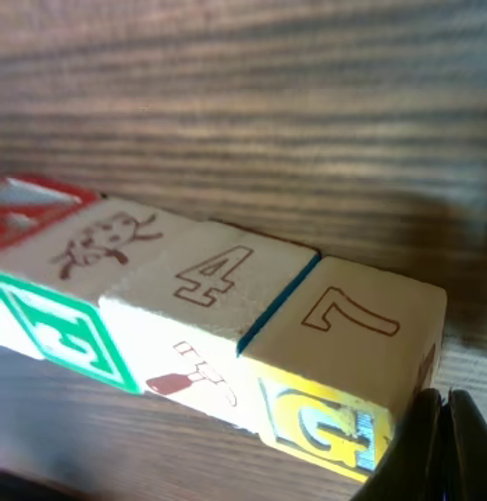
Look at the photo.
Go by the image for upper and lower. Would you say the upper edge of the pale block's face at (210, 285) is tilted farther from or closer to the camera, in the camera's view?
farther from the camera

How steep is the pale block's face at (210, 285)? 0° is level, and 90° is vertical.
88°

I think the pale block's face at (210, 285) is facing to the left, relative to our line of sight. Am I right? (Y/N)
Y

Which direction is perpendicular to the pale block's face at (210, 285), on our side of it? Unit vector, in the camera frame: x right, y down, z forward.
x=-0.16, y=-0.81, z=-0.56

